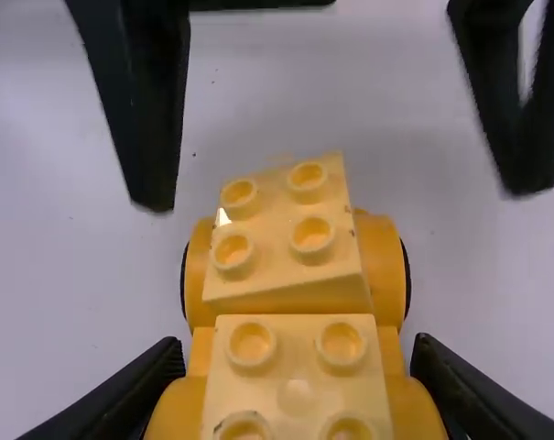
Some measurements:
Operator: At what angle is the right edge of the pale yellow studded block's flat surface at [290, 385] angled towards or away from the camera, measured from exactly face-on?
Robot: 3° towards
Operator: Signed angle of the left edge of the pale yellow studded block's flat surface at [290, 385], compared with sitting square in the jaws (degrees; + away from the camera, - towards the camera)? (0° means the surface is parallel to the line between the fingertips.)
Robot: 2
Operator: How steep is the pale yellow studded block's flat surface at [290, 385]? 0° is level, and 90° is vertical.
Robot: 2°
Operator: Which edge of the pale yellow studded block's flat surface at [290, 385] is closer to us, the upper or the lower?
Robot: lower
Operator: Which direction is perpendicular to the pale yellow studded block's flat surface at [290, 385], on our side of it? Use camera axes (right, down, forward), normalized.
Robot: [-0.08, -0.68, -0.73]
